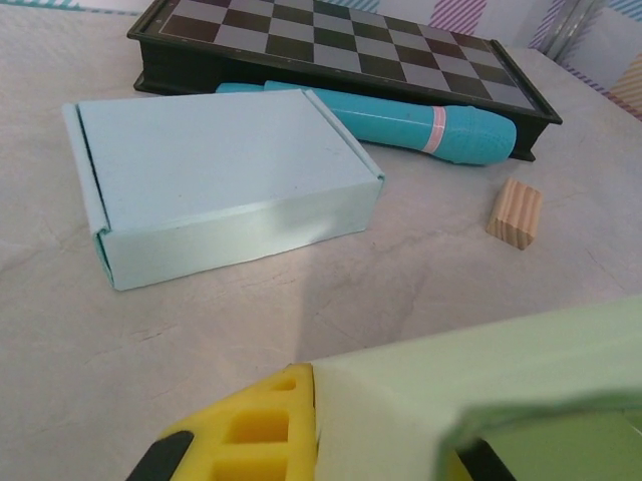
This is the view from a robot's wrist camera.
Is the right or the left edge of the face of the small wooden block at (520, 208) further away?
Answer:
right
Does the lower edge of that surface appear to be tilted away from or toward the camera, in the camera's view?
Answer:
toward
